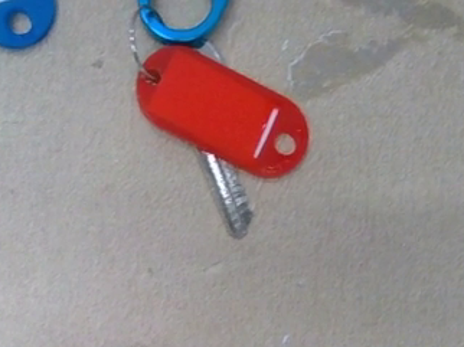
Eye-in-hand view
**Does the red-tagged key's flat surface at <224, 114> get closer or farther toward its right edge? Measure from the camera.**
farther

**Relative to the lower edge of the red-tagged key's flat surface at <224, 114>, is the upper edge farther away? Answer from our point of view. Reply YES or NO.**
YES

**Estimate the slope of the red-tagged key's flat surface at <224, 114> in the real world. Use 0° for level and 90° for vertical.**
5°

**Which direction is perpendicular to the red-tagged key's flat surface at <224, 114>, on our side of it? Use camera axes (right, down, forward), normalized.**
(0.24, -0.16, -0.96)

